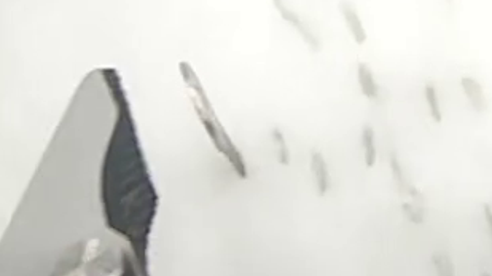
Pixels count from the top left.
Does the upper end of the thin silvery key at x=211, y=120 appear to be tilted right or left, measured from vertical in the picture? left
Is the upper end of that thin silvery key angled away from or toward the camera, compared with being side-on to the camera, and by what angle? away by 15°
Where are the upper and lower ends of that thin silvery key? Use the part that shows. x=180, y=63 and x=242, y=177
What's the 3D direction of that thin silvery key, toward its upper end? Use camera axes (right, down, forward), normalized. [-0.48, -0.85, 0.22]
